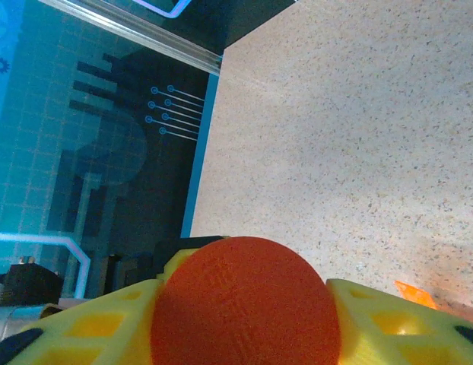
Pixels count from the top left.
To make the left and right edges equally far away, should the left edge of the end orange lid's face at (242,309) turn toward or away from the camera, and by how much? 0°
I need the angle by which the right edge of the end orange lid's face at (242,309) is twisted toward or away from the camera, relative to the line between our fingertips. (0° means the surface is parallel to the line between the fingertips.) Away from the camera by 1°
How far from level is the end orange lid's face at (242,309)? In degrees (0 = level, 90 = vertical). 55°
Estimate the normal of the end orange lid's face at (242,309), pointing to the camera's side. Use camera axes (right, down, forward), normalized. [-0.02, -0.44, -0.90]
